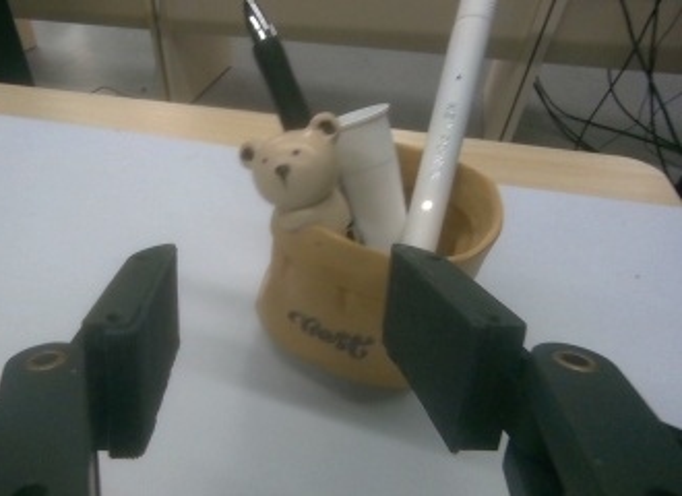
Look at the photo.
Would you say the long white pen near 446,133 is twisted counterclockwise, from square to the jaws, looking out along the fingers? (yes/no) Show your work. Ends: upper 478,0; lower 418,247
Axis, lower to upper (right, down, forward): [0.24, -0.97, 0.06]
Fingers: [-0.21, -0.31, 0.93]
Result: No
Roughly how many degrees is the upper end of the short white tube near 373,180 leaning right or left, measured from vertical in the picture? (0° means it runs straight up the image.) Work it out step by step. Ends: upper 359,109; lower 385,251
Result: 10 degrees left
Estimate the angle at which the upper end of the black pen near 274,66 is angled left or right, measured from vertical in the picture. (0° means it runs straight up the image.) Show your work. Ends: upper 246,0; lower 301,127
Result: 23 degrees left
